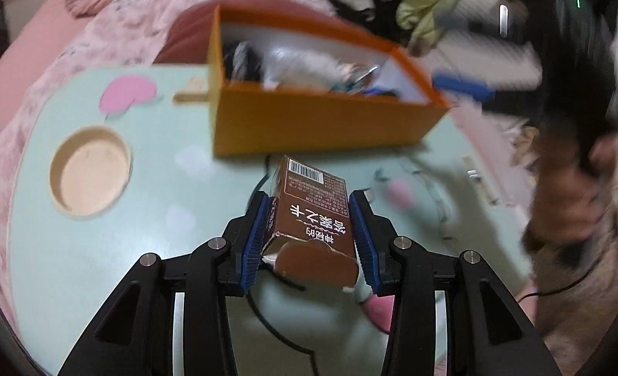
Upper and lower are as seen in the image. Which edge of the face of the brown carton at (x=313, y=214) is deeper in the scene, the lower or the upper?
the upper edge
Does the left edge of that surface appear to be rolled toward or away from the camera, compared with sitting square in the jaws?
toward the camera
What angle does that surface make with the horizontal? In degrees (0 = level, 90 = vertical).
17 deg
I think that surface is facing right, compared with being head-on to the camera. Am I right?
yes
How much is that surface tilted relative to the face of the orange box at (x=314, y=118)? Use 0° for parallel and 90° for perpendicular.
72 deg
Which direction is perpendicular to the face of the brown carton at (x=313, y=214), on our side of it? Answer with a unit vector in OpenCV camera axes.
(0.40, -0.69, -0.60)
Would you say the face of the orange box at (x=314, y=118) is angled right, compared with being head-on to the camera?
yes
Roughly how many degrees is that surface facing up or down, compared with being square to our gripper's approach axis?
42 deg down
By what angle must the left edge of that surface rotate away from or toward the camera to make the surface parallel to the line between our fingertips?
turn it 17 deg away from the camera
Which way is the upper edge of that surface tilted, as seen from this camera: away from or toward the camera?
toward the camera
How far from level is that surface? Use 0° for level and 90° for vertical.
85 deg
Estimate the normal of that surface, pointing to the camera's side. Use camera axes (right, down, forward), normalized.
(0.29, 0.90, -0.33)
